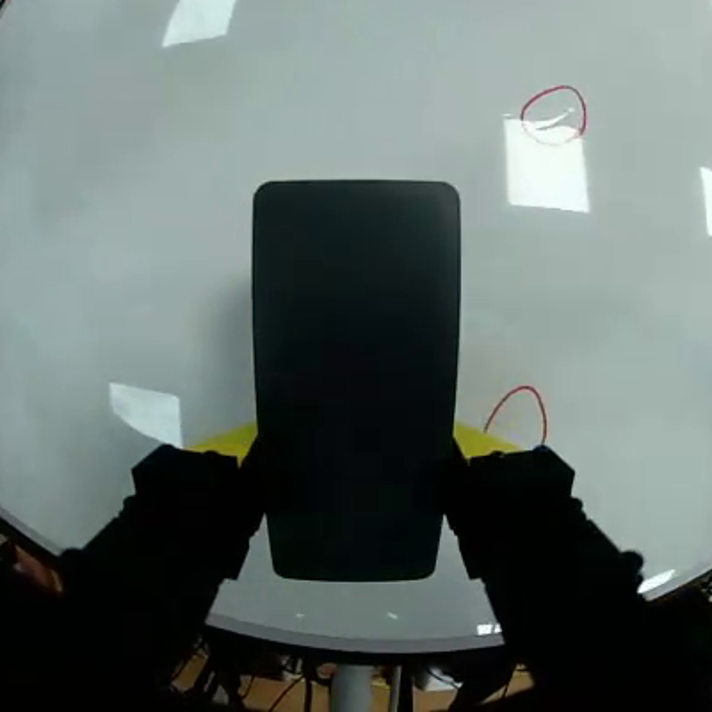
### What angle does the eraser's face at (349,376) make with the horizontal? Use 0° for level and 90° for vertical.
6°.

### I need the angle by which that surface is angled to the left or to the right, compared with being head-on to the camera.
To the left by 1°.

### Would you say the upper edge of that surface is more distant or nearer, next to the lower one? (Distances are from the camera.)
Nearer.

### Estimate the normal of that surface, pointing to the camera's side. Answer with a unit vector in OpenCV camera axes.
x=0.00, y=0.24, z=-0.97

